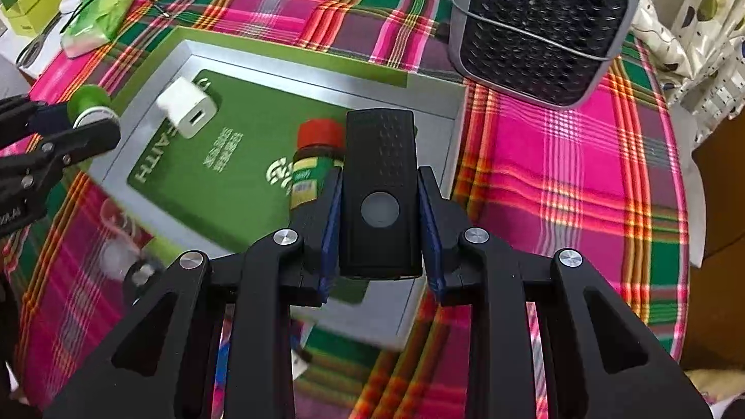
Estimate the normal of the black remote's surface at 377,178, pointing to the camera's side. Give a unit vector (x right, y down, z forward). x=-0.06, y=-0.25, z=-0.97
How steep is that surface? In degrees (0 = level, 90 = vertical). 5 degrees
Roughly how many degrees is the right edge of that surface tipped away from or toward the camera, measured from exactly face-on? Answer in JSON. {"direction": "toward", "degrees": 3}
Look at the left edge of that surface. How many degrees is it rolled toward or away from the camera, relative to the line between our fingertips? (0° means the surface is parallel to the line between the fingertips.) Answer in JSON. {"direction": "away", "degrees": 3}
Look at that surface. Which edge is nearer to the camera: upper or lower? the lower edge
